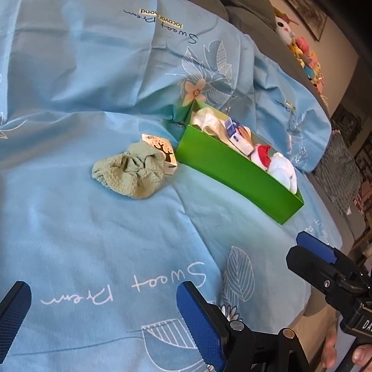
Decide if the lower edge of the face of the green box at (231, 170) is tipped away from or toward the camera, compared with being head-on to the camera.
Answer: Away.
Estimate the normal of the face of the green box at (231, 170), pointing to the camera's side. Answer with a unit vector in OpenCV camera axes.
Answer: [-0.14, 0.60, -0.79]
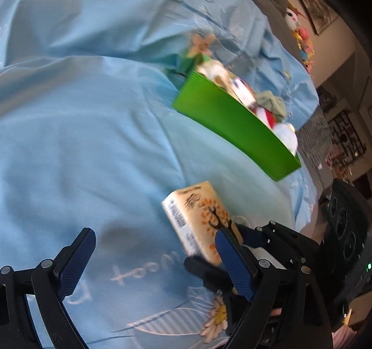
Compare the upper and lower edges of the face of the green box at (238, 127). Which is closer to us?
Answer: Upper.
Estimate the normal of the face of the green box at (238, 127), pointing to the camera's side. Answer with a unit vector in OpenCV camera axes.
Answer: [-0.17, 0.77, -0.62]
